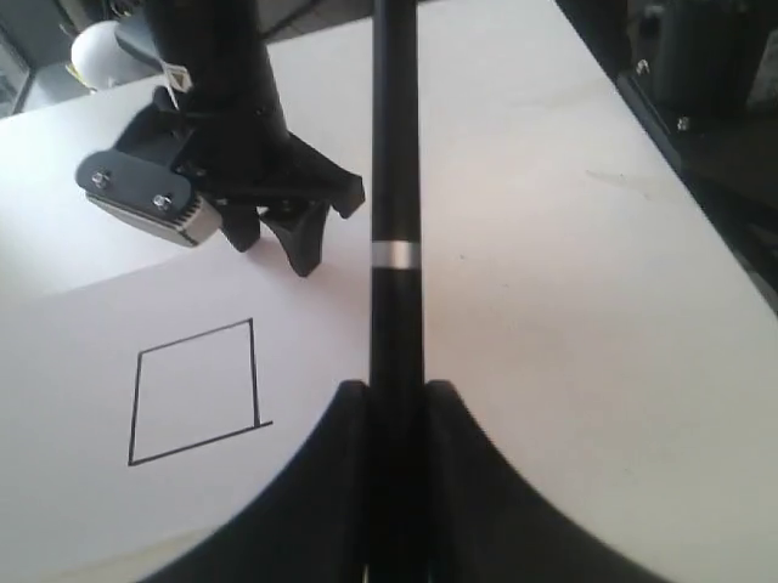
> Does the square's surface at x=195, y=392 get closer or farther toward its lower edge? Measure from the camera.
Closer.
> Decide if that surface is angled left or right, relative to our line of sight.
Left.
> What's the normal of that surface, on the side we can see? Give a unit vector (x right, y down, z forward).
(-0.27, -0.57, -0.78)
